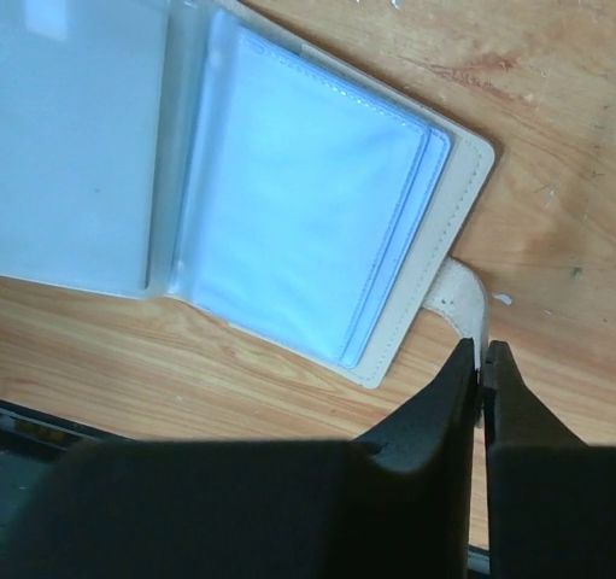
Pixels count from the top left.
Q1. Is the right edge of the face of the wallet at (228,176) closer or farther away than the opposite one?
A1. Closer

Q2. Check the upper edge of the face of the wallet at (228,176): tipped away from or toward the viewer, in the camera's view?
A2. Toward

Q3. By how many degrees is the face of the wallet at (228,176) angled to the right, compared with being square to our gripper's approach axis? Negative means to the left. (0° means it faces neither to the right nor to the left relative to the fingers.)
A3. -5

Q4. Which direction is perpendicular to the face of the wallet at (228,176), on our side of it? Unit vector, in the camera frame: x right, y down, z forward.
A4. x=-0.39, y=0.49, z=-0.78

